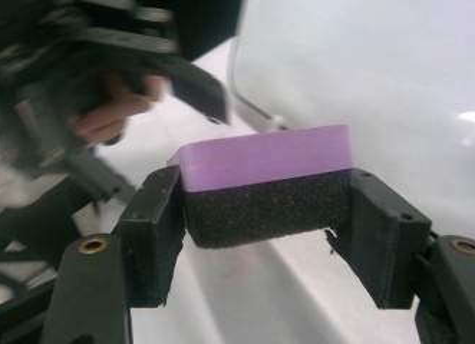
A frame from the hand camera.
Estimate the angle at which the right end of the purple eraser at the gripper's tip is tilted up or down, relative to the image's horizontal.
up by 9 degrees
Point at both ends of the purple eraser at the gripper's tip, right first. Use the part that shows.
(350, 146) and (170, 174)
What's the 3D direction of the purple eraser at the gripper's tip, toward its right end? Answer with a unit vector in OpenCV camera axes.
(0.99, -0.15, 0.04)
